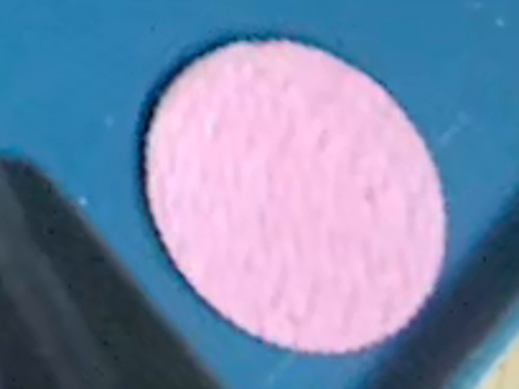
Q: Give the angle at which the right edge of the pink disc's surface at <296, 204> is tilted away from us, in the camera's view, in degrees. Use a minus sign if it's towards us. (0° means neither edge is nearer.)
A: 5
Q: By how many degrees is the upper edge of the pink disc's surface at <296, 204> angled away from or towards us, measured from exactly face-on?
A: 6 degrees away
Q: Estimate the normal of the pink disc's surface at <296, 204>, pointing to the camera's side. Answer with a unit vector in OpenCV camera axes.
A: x=0.07, y=-0.11, z=-0.99
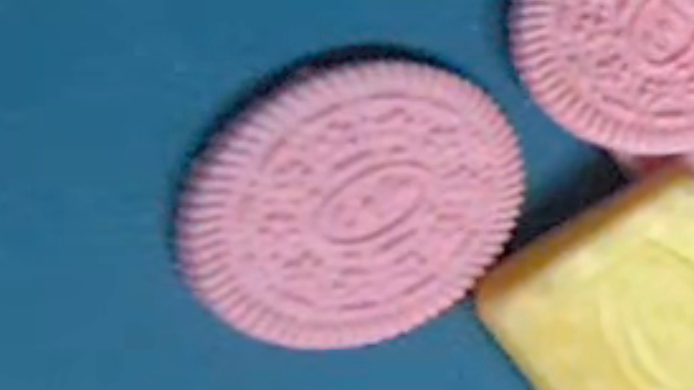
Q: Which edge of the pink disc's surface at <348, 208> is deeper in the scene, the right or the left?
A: Right
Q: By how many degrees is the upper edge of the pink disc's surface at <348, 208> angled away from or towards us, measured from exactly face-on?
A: 14 degrees towards
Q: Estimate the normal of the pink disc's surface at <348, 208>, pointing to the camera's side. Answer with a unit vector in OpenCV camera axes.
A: x=0.50, y=0.20, z=-0.84
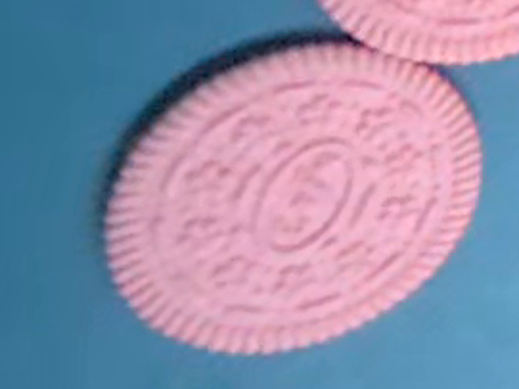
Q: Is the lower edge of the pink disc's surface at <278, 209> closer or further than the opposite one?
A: Further
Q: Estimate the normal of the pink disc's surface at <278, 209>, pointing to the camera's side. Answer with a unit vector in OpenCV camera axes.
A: x=-0.03, y=0.38, z=-0.93
